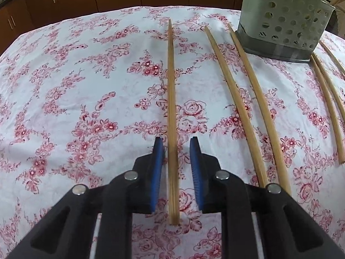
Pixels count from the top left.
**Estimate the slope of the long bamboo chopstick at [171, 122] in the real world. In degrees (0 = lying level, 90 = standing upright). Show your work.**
Ends: upper [170, 19]; lower [174, 225]
Axis, lower to upper (right, down, forward): (-0.02, -0.87, 0.50)
Up: (-0.01, -0.49, -0.87)
Result: 1 degree

